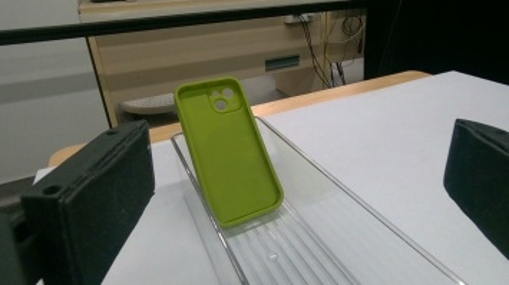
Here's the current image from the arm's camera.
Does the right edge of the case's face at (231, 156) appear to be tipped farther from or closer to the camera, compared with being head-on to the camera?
farther from the camera
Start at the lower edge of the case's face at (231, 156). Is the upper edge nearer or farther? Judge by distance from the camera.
farther
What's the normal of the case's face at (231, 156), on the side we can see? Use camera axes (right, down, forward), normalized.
(0.21, -0.34, -0.92)
